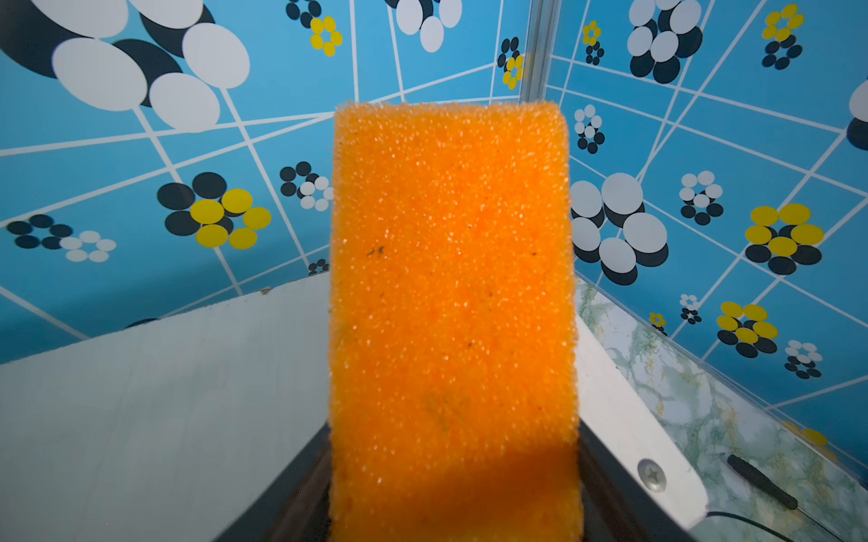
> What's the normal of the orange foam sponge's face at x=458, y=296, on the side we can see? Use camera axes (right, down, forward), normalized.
x=-0.08, y=-0.01, z=-1.00
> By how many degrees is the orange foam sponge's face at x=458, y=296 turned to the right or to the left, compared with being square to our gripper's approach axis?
2 deg left
